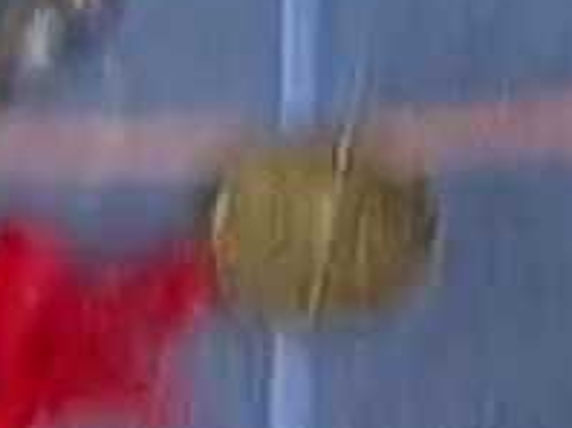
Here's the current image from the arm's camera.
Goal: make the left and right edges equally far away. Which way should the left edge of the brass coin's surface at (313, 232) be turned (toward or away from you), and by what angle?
Turn it toward me by 16°.
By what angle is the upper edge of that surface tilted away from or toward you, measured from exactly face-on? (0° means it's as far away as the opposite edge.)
Away by 7°.
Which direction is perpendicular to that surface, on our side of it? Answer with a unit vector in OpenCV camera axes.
(-0.29, -0.13, -0.95)
